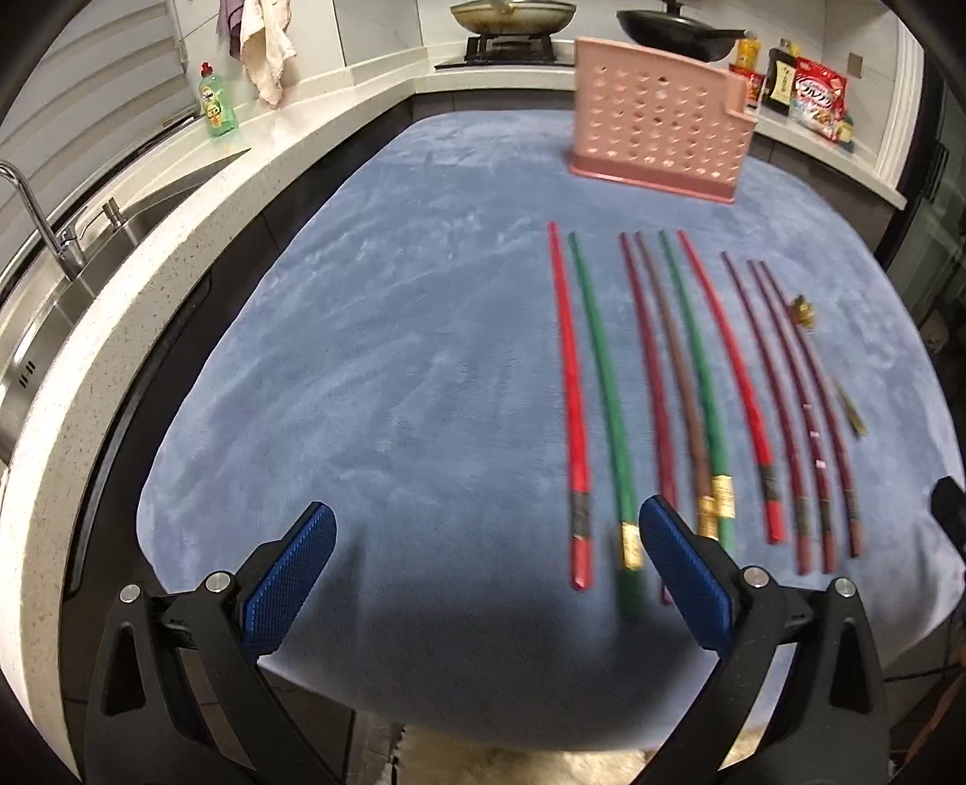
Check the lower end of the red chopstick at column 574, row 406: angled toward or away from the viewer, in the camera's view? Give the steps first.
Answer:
Ends: lower column 581, row 590; upper column 551, row 222
Axis, upper to lower (right, down, forward): x=-0.06, y=0.82, z=-0.56
Result: toward
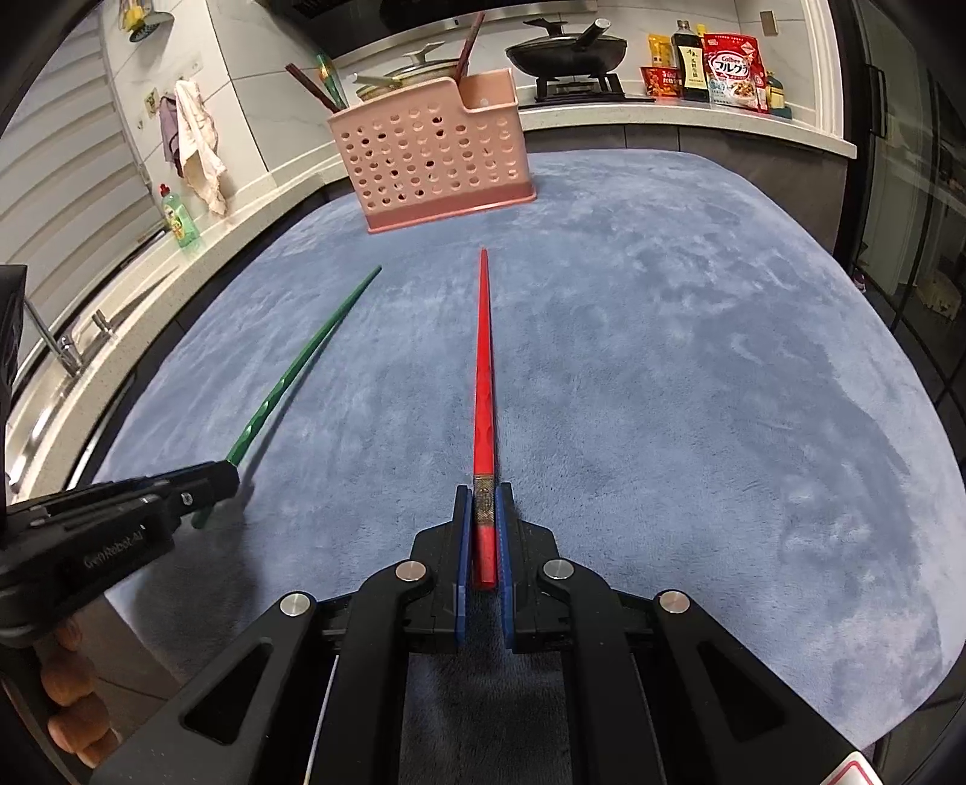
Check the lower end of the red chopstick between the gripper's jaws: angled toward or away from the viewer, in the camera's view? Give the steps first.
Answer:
Ends: lower column 485, row 590; upper column 484, row 249
Axis, upper to lower (right, down, forward): x=0.00, y=0.70, z=-0.72
Result: toward
